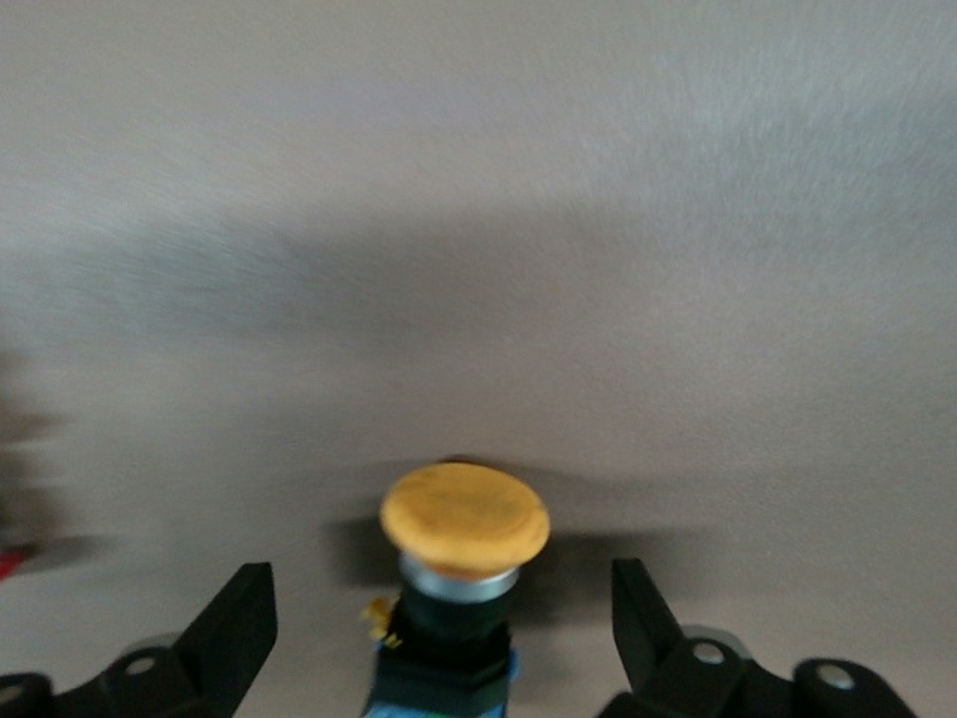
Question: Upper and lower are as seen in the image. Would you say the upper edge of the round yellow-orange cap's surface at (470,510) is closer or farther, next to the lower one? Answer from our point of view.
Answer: farther

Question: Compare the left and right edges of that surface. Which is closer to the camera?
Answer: the left edge

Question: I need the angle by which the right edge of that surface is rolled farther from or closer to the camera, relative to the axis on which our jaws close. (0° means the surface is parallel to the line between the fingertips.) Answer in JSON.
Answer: {"direction": "farther", "degrees": 8}

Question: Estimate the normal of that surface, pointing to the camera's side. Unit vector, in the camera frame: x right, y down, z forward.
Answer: (0.13, -0.90, -0.42)

